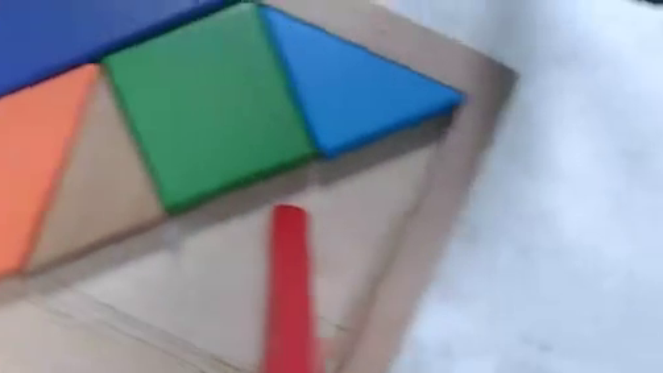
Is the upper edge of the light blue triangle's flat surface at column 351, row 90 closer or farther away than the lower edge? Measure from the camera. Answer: farther away
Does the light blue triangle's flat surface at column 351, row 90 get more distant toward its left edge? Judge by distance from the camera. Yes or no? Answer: no
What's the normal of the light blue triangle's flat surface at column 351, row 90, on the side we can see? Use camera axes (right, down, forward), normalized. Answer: [0.22, -0.21, -0.95]
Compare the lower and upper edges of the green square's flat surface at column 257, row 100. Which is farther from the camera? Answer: upper
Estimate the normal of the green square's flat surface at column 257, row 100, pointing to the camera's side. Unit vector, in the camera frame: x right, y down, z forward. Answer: [0.20, -0.17, -0.96]
